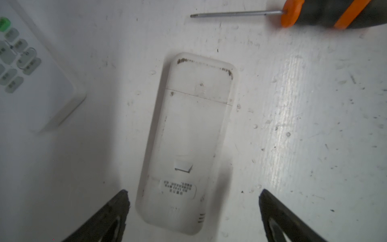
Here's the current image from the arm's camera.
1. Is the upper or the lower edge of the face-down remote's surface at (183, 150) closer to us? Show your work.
Normal (right, down, forward): (-0.01, 0.08, -1.00)
Result: the upper edge
